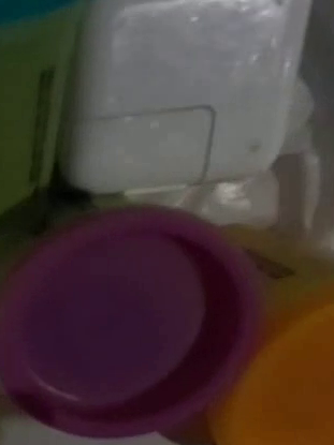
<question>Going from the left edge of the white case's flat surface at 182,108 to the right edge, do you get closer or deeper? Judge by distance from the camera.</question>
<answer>deeper</answer>
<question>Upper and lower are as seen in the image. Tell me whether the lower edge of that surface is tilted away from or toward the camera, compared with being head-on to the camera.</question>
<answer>away</answer>
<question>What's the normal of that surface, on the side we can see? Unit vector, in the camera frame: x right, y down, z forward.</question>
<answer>(0.40, 0.32, -0.86)</answer>
